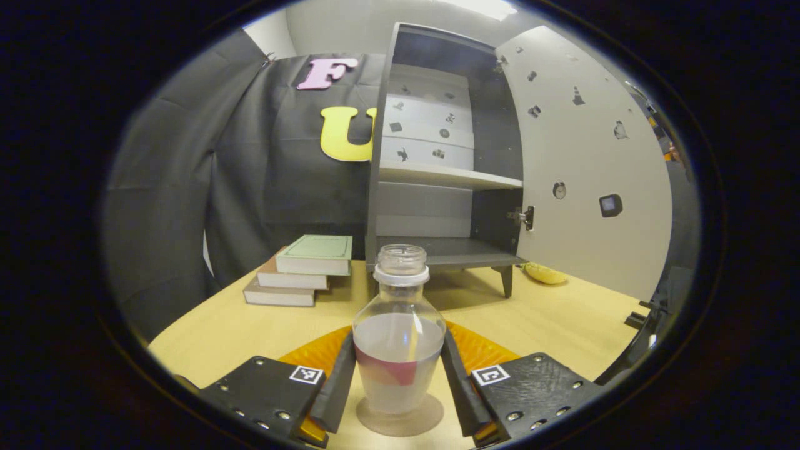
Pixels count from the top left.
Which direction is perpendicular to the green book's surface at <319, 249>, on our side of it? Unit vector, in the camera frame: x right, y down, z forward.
x=0.08, y=-0.99, z=-0.14
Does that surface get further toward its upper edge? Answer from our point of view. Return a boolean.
true
